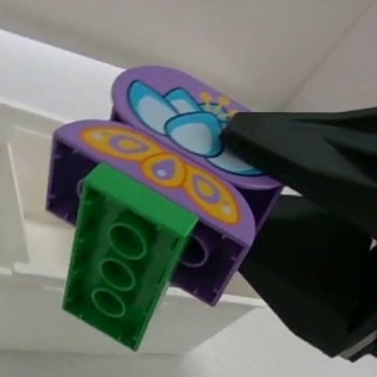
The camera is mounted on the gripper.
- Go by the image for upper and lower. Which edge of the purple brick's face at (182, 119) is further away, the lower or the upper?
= the upper edge
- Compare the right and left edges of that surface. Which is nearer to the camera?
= the left edge
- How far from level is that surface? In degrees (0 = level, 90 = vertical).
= 19 degrees
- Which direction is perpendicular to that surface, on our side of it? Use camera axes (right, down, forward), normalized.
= [0.30, -0.66, -0.69]
